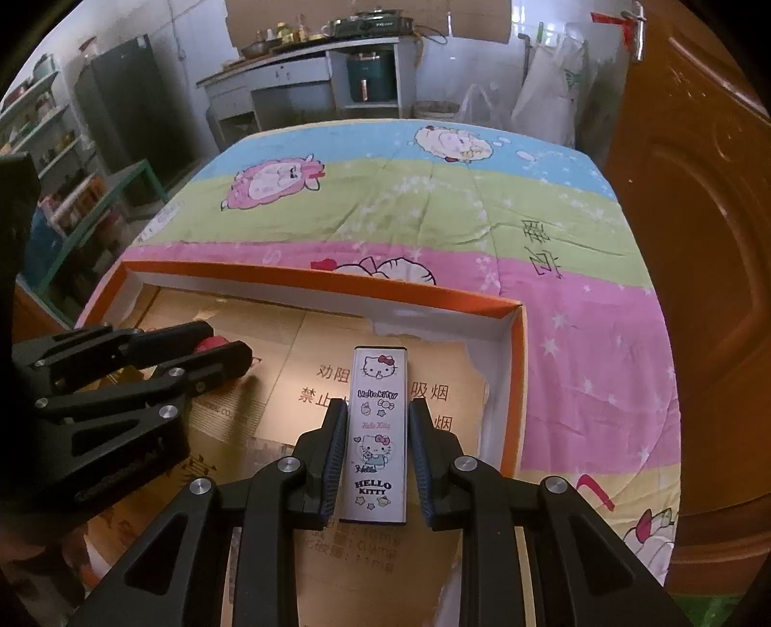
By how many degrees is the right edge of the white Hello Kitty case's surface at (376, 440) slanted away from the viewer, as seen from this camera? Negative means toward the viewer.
-5
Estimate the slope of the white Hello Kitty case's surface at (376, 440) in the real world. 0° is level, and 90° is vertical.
3 degrees
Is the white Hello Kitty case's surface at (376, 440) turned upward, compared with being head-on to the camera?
yes
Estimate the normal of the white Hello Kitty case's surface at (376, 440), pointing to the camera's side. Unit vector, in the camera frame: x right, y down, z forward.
(-0.06, -0.61, -0.79)
